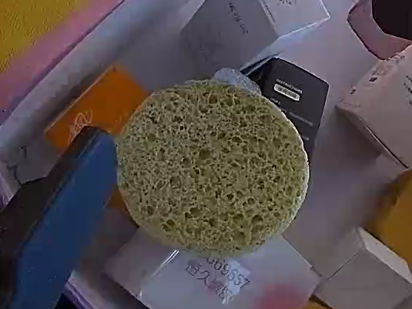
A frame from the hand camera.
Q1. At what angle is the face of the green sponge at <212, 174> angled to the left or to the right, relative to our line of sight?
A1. 0°

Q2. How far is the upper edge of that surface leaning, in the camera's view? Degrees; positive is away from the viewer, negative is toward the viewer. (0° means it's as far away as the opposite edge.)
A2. 0

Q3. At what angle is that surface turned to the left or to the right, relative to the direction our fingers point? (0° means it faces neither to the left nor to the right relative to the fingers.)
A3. 10° to the right

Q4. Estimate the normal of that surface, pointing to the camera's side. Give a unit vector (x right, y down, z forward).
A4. (-0.01, -0.04, -1.00)

